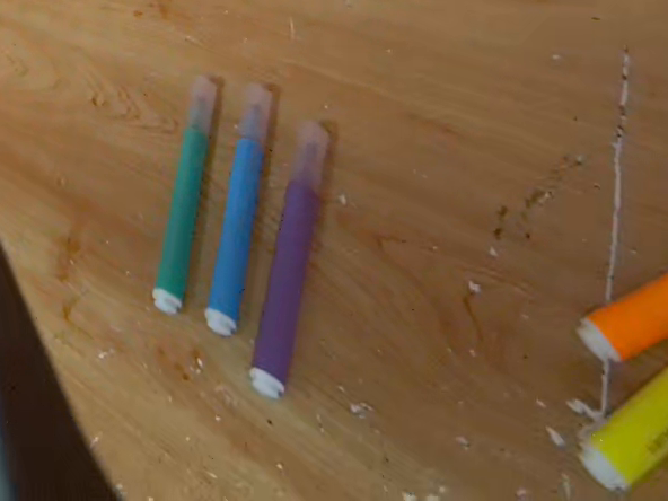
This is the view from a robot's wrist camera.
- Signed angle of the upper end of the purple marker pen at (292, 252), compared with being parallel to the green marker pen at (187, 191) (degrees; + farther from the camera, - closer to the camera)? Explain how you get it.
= Ends: upper (318, 122); lower (264, 395)
Axis, lower to upper (right, down, forward): (0.26, -0.89, 0.38)
Other ends: upper (207, 79); lower (166, 313)
Other axis, lower to upper: (0.16, -0.90, 0.42)
Result: -2
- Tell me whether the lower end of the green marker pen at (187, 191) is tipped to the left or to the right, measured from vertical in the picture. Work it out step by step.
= Ends: lower (166, 313); upper (207, 79)
Result: Left.
